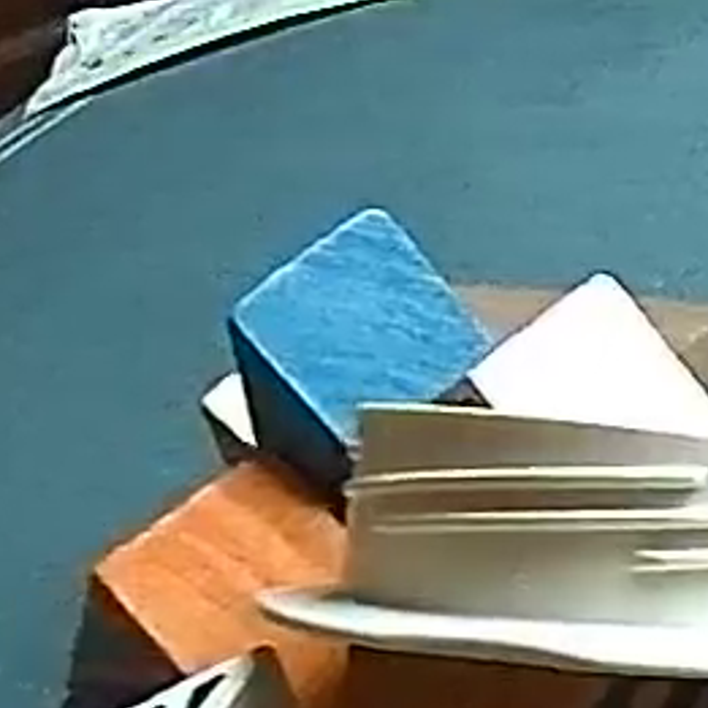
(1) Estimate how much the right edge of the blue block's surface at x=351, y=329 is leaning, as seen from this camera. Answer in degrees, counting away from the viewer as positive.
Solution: 26
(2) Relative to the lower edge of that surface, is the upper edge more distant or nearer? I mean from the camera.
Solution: More distant.
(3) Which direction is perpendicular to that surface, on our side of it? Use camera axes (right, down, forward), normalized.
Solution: (0.40, -0.43, -0.81)
